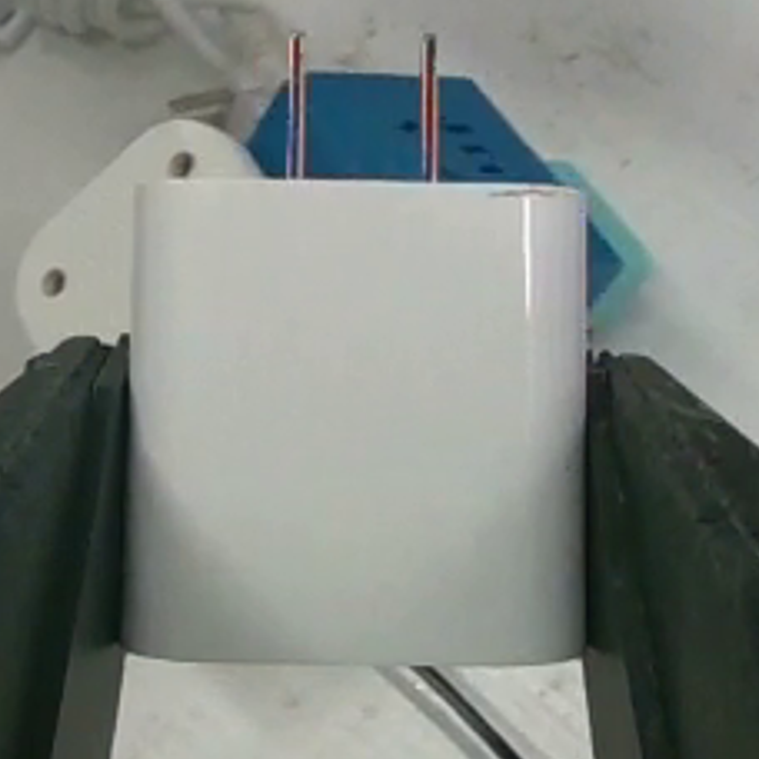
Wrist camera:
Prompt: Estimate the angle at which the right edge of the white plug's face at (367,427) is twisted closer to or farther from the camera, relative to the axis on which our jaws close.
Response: 1° closer.

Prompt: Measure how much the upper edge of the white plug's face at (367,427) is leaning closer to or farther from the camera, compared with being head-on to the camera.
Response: 3° closer.

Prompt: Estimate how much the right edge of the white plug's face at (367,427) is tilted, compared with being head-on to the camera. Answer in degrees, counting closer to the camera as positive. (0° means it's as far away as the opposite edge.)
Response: 1

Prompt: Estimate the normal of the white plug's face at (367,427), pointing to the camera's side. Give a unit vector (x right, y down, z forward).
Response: [-0.01, 0.02, -1.00]

